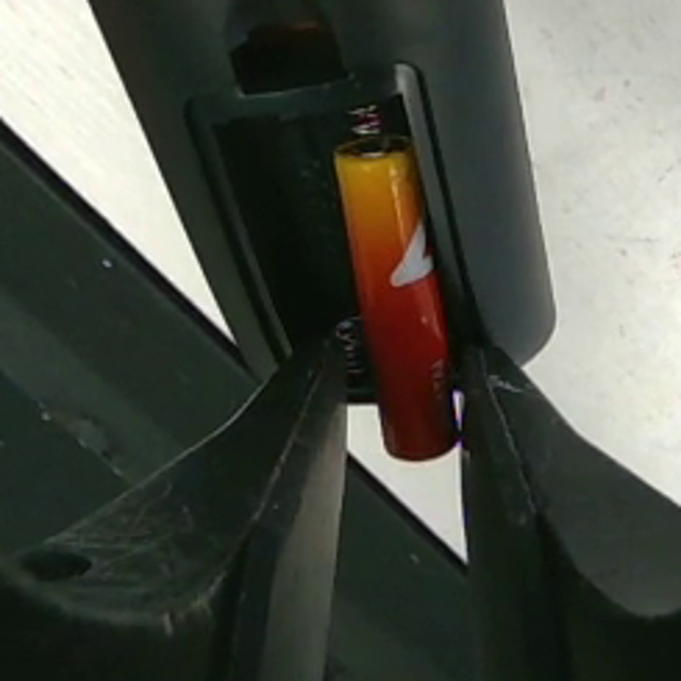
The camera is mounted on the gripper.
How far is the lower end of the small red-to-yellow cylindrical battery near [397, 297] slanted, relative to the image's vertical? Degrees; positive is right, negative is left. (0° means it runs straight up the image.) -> 9
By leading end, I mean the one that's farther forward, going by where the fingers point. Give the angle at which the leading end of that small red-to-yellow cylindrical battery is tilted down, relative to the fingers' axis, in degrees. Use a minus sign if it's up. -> -69
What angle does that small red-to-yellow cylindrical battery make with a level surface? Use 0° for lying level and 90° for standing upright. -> 2°
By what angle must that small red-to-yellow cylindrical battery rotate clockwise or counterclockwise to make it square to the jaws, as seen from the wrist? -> turn it clockwise by 8°
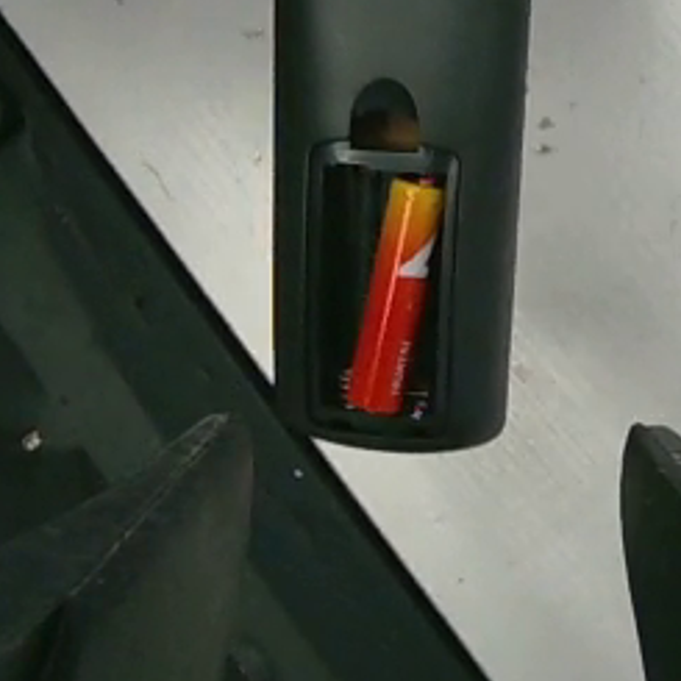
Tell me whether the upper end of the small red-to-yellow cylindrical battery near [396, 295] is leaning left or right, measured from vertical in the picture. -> right
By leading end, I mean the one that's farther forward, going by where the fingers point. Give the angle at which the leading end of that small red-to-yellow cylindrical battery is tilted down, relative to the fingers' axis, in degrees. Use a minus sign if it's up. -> -55
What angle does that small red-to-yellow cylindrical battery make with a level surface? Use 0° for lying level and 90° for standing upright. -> 9°
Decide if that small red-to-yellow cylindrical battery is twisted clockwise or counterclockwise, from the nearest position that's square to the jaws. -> clockwise
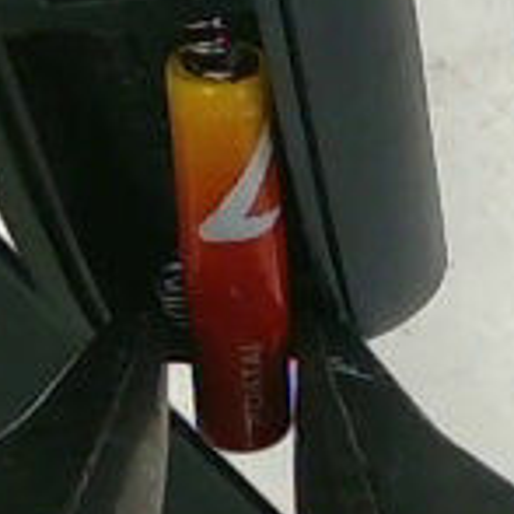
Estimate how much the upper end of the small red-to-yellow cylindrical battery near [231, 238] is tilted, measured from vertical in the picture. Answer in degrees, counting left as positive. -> 4
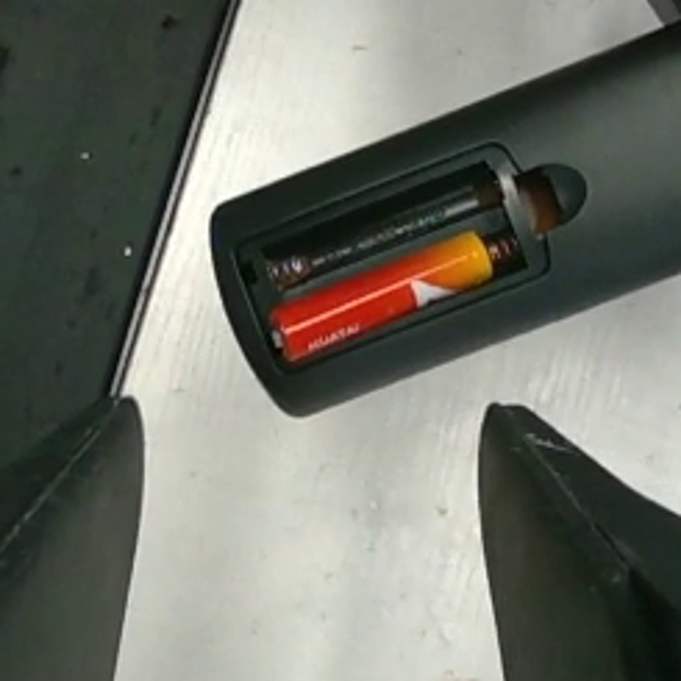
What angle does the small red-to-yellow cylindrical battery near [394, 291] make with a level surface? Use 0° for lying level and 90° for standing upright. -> 5°
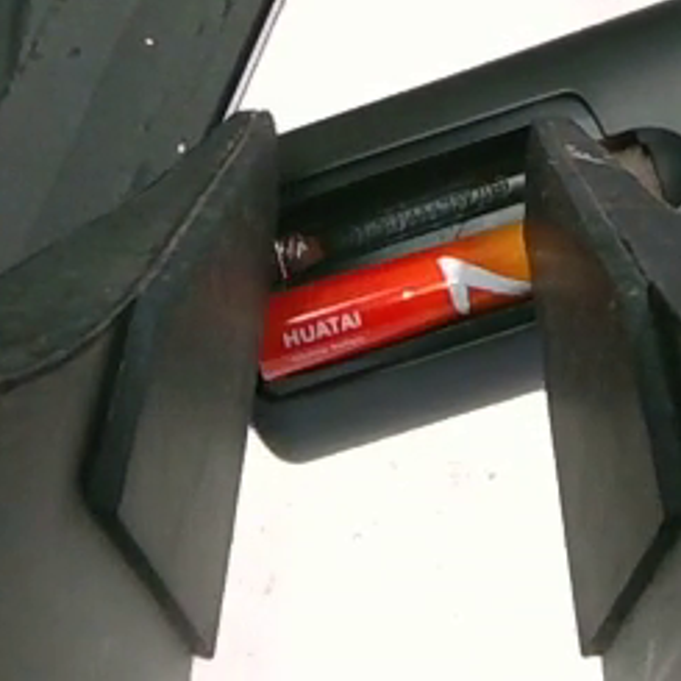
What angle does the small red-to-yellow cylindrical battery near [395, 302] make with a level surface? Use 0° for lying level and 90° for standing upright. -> 1°
